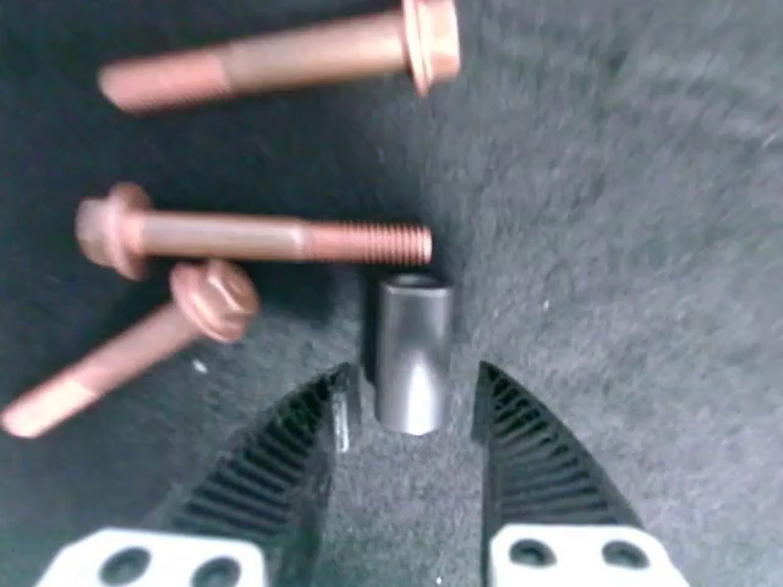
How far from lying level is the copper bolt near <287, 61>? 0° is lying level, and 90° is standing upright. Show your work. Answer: Ends: right <458, 32>; left <102, 93>
Axis, left to right (right, down, forward): x=0.98, y=-0.12, z=-0.13
Up: x=-0.07, y=0.26, z=-0.96
Result: 1 deg
